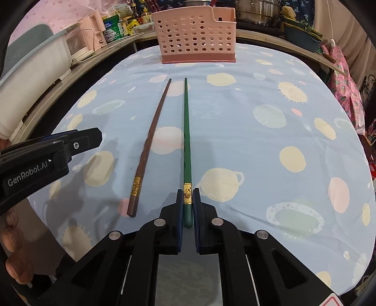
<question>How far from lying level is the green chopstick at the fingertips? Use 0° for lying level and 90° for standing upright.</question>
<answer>1 deg</answer>
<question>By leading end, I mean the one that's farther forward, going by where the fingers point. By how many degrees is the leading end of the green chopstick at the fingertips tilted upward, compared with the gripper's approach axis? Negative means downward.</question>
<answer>41</answer>
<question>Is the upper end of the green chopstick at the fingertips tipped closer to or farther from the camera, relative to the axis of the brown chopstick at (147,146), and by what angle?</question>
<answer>farther from the camera by 1 deg</answer>
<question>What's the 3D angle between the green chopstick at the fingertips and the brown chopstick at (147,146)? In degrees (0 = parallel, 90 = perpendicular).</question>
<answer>6 deg</answer>
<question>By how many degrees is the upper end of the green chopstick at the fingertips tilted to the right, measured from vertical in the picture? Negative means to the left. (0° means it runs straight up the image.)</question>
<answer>-1</answer>
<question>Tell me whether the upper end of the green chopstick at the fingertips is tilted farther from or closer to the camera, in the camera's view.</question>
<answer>farther from the camera</answer>
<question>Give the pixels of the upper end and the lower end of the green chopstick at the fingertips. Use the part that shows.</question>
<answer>(185,78) and (188,228)</answer>
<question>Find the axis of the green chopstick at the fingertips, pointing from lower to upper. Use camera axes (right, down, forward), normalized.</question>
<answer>x=-0.02, y=-0.81, z=0.59</answer>
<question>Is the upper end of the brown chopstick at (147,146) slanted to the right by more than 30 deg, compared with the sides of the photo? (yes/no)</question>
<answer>no</answer>
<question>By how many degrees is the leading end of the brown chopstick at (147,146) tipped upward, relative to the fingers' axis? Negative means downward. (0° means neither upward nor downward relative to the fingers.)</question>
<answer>43</answer>
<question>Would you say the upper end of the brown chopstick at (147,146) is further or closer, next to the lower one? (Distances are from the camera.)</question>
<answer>further</answer>
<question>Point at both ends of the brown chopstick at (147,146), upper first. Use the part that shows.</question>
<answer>(170,78) and (130,217)</answer>
